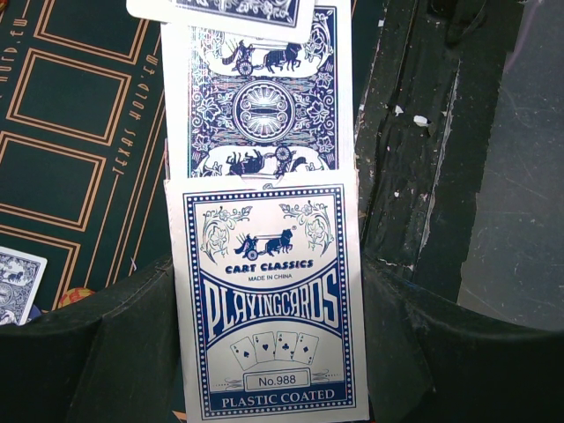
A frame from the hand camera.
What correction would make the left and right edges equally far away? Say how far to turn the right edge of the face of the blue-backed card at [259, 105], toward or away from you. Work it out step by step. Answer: Normal (right, down, forward): x=0.08, y=-0.04, z=-1.00
Result: Turn it toward me by 1°.
